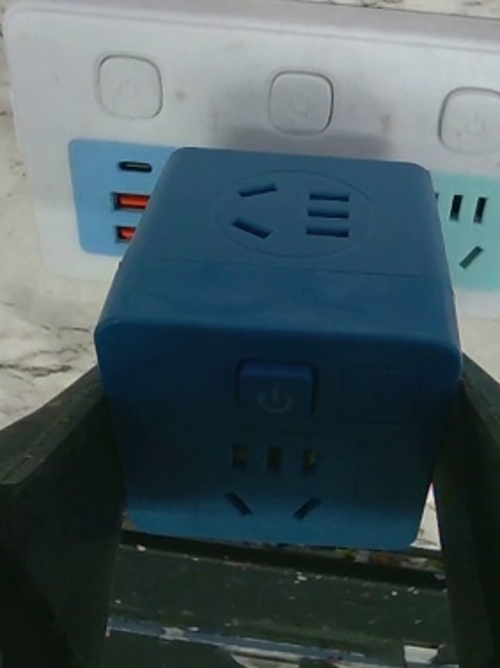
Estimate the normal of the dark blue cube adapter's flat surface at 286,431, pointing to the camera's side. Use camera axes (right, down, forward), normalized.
x=-0.12, y=0.60, z=-0.79
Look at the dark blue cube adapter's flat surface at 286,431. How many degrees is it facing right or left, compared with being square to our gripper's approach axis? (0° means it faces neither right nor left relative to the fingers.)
Left by 2°
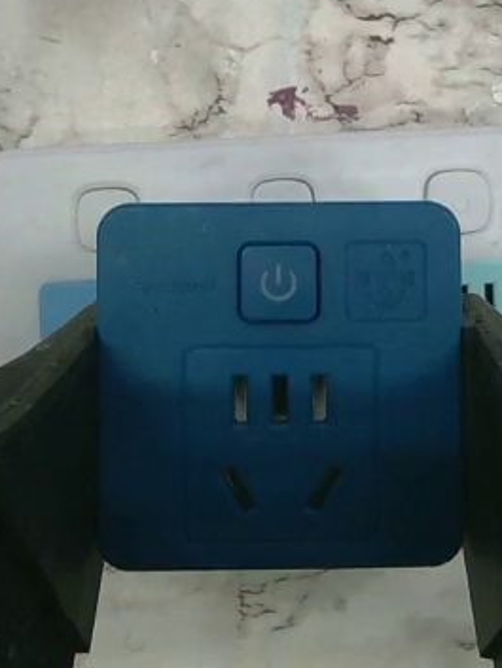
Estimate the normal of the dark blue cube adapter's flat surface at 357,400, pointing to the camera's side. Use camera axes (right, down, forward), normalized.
x=-0.04, y=0.11, z=-0.99
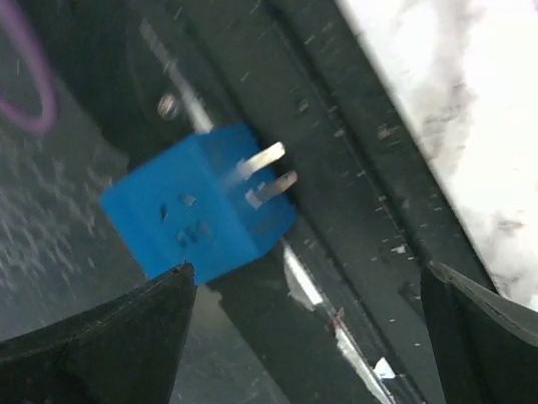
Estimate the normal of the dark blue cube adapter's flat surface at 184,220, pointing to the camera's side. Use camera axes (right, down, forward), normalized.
x=-0.33, y=0.24, z=-0.91
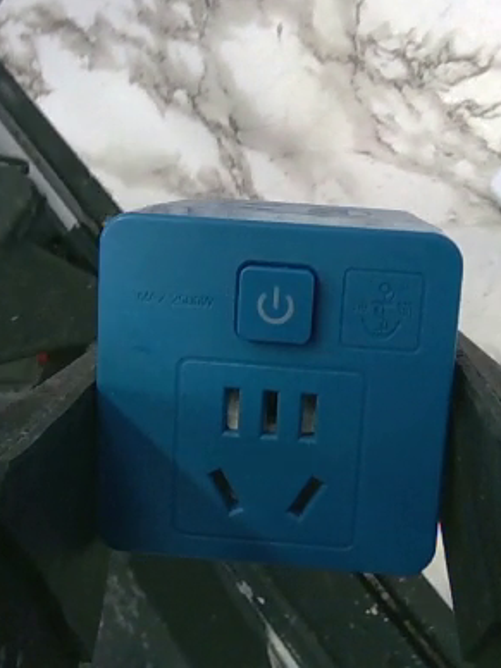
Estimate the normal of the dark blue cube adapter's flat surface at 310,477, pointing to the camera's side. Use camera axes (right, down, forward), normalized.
x=-0.12, y=0.19, z=-0.97
